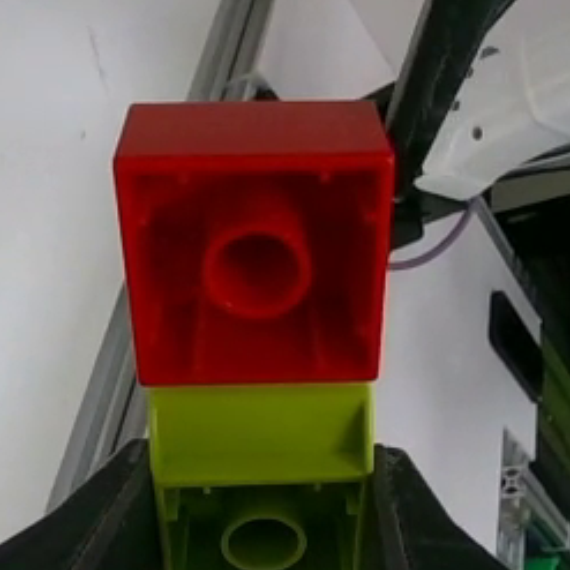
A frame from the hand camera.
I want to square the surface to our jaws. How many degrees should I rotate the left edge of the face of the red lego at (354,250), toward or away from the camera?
turn it 1° away from the camera

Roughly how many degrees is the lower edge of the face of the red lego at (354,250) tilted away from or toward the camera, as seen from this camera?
26° away

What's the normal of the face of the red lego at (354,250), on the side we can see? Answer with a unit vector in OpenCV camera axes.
[0.01, 0.48, -0.88]

